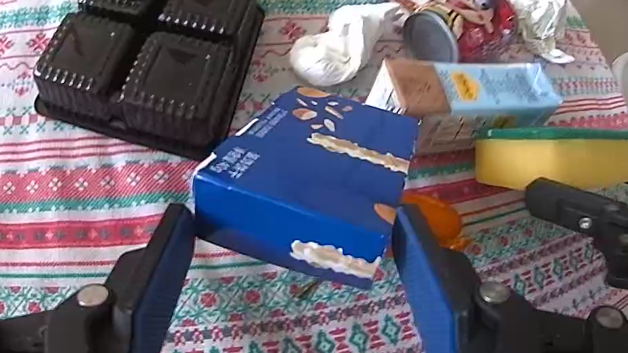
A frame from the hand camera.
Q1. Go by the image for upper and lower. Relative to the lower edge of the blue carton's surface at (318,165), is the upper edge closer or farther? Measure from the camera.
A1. Farther.

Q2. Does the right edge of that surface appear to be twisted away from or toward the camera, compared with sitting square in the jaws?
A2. Away.

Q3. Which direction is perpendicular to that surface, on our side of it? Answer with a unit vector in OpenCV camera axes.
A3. [0.24, -0.78, -0.57]

